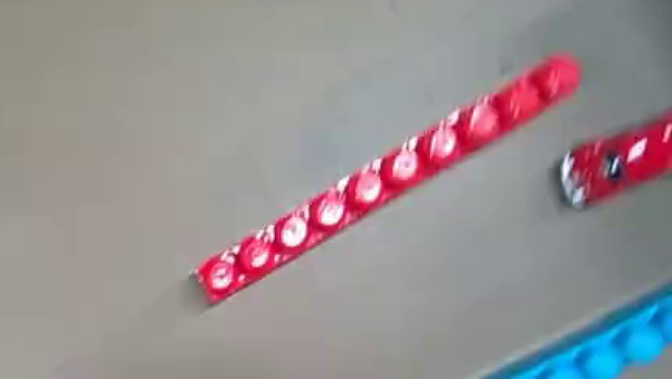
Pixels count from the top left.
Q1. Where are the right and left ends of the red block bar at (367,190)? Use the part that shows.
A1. (579,65) and (202,287)

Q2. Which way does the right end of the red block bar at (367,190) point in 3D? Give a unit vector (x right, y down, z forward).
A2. (0.84, -0.48, 0.27)

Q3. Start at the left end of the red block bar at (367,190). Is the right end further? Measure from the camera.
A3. yes

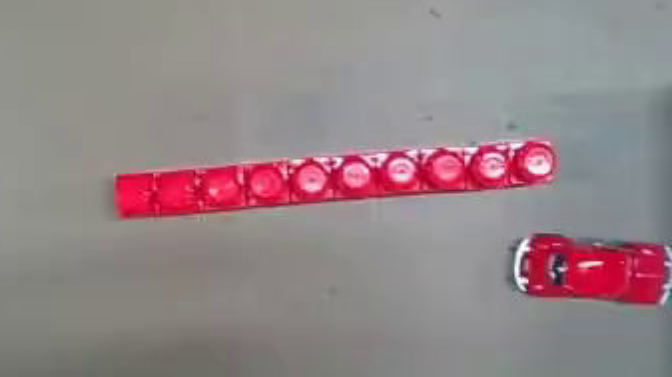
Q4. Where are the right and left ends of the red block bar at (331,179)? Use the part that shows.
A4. (555,161) and (116,197)

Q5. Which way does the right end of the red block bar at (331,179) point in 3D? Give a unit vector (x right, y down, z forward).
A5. (0.99, -0.08, 0.10)

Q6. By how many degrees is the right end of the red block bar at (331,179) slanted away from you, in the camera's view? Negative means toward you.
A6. 6

